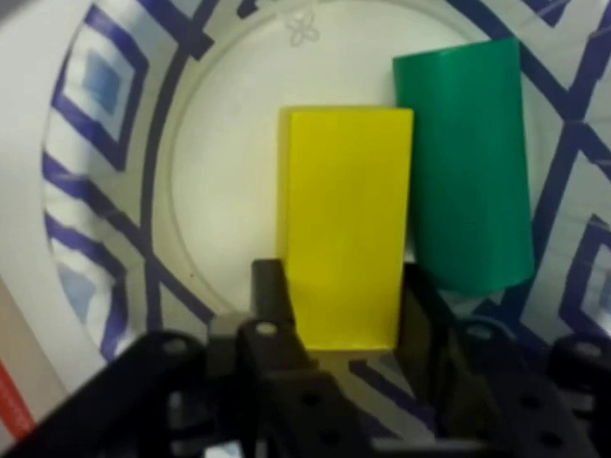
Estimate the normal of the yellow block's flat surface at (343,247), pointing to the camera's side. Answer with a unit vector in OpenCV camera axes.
[0.15, 0.15, -0.98]
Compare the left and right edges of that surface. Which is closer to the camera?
Left.
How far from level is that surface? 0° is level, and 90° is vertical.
1°.
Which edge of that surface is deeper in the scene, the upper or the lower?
Lower.
